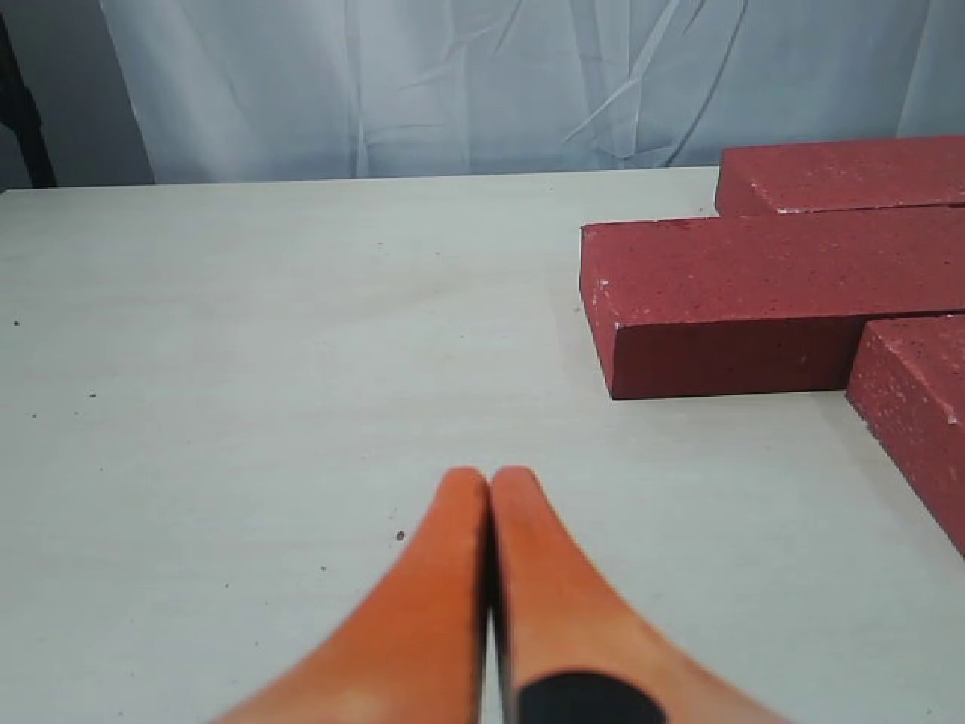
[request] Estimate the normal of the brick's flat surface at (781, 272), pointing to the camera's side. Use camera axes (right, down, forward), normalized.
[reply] (-0.04, -0.80, -0.59)
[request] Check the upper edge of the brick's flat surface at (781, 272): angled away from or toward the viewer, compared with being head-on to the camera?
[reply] away
